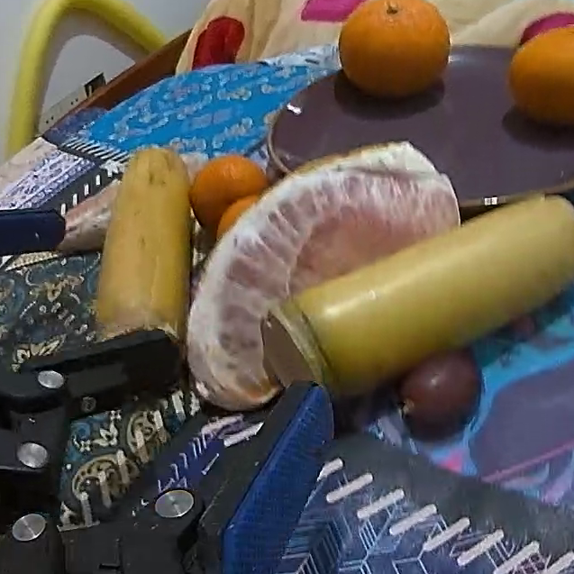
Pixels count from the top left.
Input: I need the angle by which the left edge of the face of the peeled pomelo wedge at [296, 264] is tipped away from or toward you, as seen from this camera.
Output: away by 2 deg
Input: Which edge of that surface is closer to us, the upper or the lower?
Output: lower
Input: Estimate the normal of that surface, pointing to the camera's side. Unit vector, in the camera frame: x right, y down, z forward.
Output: [-0.05, -0.15, -0.99]
